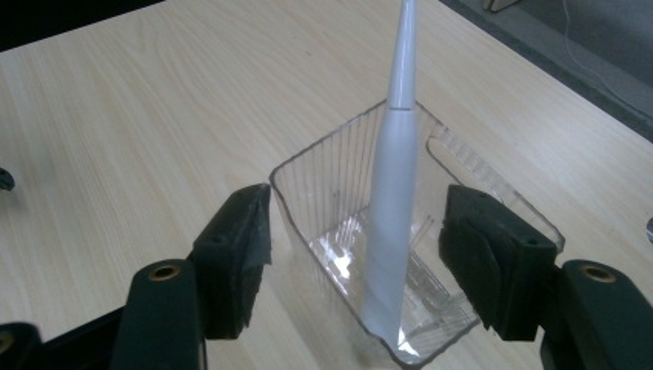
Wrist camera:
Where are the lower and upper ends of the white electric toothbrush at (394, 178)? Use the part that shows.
(380, 351) and (408, 0)
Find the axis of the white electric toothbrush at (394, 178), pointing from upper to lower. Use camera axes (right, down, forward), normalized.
(-0.04, 0.98, 0.19)
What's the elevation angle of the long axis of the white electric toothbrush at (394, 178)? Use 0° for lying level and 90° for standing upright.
41 degrees
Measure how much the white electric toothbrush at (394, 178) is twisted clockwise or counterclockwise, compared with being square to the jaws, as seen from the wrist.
Clockwise by 2 degrees
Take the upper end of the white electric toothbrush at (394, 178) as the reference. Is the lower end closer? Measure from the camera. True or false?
False
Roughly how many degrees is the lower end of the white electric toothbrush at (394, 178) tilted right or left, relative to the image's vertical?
Left by 5 degrees
